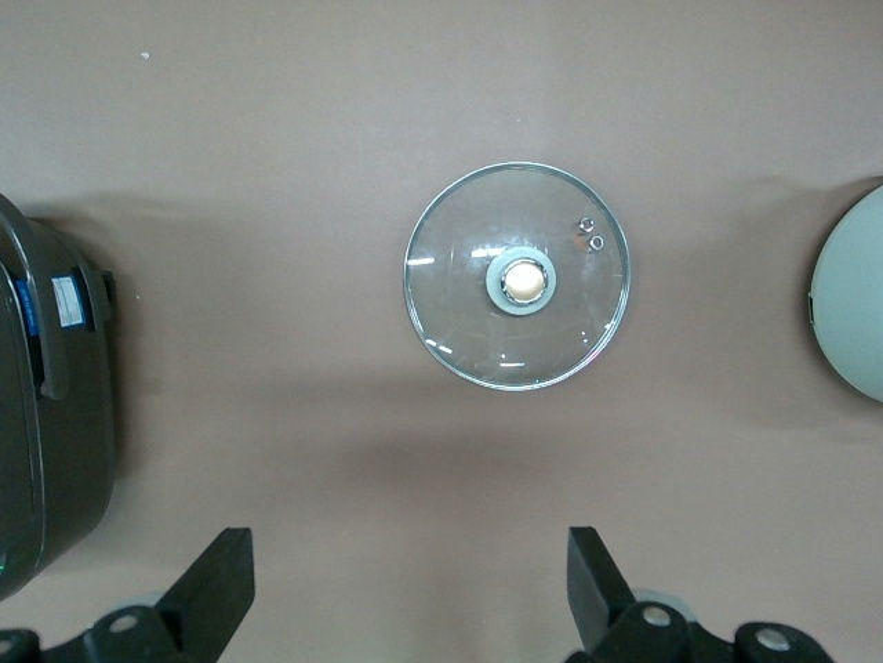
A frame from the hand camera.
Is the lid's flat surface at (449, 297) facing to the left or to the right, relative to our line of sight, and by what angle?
0 deg
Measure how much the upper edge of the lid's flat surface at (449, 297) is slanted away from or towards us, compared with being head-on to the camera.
towards us by 5 deg
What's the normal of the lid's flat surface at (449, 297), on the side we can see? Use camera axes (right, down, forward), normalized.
[-0.01, 0.14, -0.99]
